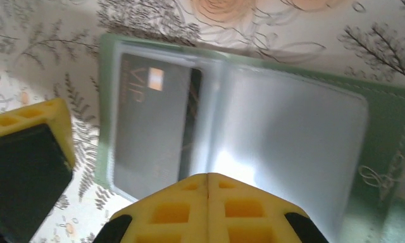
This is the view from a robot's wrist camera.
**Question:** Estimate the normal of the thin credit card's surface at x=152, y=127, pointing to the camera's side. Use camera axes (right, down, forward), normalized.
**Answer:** x=-0.51, y=0.20, z=-0.84

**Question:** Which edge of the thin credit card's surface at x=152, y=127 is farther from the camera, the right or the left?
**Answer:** Left.

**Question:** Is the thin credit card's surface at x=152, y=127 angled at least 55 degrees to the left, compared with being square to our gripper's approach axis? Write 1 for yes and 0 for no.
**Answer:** 0

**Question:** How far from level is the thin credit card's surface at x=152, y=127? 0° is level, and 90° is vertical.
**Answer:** 1 degree.

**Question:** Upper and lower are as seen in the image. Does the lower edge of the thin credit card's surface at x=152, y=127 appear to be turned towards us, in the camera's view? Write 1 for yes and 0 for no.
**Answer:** 0

